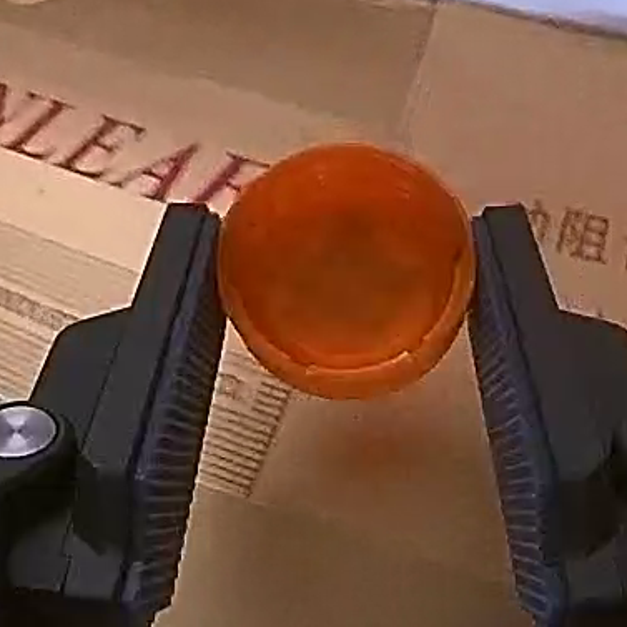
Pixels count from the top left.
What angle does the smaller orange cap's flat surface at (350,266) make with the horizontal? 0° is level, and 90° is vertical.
24 deg
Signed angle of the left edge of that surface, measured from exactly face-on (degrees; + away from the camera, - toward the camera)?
4
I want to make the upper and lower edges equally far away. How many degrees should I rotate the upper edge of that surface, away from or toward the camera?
turn it 3 deg away from the camera
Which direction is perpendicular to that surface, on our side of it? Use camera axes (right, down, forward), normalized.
[-0.11, 0.09, -0.99]
